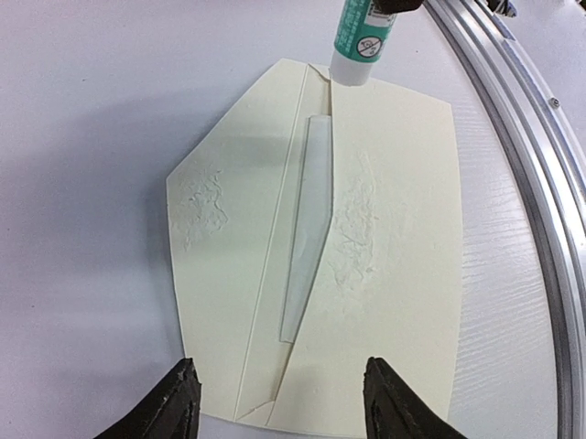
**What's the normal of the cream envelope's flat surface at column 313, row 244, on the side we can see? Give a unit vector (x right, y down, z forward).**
[0.10, -0.33, -0.94]

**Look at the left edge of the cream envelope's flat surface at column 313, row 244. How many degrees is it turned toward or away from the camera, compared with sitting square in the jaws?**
4° toward

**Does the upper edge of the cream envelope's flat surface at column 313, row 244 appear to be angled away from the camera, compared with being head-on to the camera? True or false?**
true

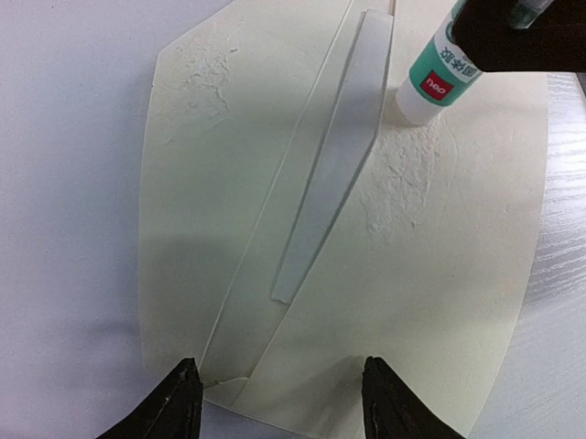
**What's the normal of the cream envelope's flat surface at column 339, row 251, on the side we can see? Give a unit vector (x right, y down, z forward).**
[0.03, -0.13, -0.99]

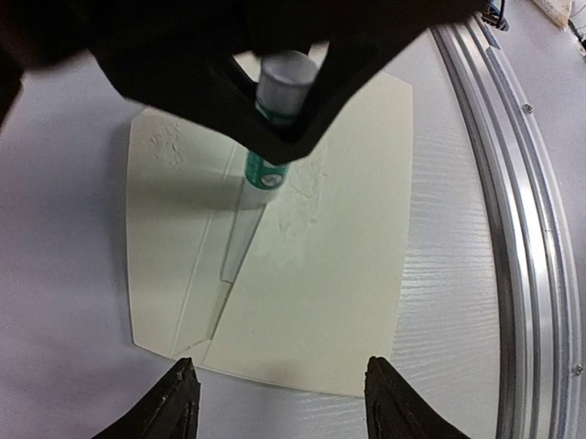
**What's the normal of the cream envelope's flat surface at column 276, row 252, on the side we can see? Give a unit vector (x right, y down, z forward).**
[0.22, -0.28, -0.93]

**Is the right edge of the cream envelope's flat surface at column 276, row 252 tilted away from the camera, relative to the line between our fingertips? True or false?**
true

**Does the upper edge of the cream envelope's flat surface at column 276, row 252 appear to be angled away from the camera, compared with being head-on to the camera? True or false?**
true

